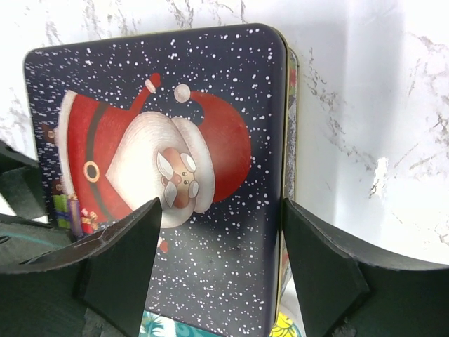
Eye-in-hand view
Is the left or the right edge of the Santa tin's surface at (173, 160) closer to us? the right edge
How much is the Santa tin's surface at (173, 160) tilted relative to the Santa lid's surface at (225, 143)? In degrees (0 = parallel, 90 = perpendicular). 1 degree
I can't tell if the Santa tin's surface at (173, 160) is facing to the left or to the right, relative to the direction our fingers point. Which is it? to the left
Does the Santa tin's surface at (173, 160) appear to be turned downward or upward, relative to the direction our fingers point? upward
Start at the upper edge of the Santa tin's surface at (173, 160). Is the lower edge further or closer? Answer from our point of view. further
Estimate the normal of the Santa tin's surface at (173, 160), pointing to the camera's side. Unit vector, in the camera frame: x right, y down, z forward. x=-0.37, y=0.19, z=-0.91
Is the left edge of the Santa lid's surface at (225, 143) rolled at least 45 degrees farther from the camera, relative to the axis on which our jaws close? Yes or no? no
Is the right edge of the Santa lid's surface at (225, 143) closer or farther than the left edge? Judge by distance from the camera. closer
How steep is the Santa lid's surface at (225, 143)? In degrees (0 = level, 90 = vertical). 3 degrees
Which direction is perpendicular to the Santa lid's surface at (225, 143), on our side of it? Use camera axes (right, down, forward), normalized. x=-0.37, y=0.18, z=-0.91
